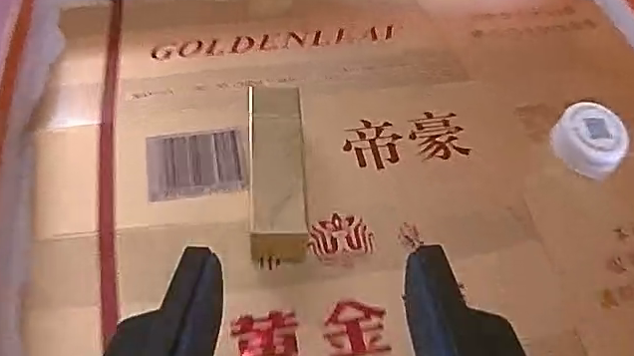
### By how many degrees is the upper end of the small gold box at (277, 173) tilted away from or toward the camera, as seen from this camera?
34 degrees away from the camera.

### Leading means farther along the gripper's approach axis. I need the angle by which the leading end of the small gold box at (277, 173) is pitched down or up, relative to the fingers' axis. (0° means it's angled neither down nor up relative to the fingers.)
35 degrees up.

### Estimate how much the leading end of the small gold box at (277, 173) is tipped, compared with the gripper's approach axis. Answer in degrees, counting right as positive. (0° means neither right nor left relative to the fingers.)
-4

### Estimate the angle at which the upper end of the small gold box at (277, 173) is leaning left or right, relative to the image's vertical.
2 degrees left.

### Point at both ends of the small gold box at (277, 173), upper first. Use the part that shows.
(274, 84) and (280, 262)

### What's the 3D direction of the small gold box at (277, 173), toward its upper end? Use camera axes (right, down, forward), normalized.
[-0.06, -0.84, 0.54]

